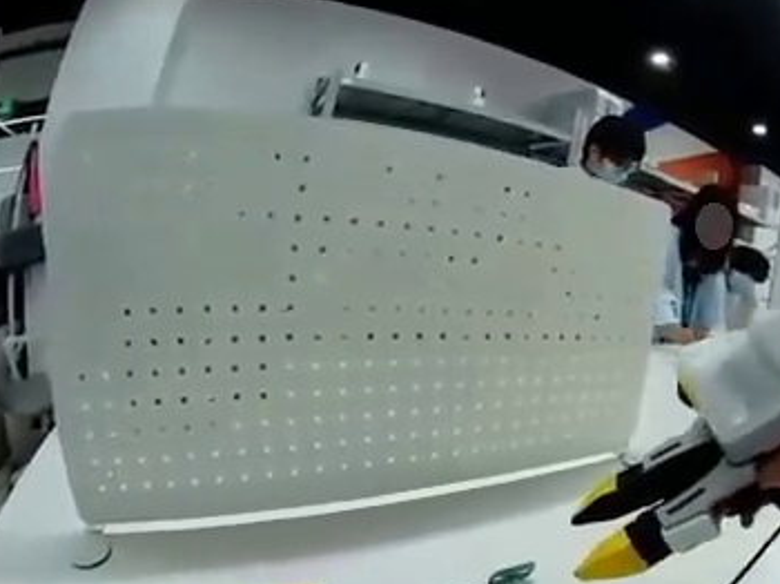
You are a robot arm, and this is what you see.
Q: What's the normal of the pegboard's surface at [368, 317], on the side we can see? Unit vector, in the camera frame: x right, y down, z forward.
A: [0.32, 0.12, -0.94]
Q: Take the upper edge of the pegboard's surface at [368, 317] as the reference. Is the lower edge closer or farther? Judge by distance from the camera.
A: Farther
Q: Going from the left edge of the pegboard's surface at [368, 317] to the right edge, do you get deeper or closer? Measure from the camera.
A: Deeper
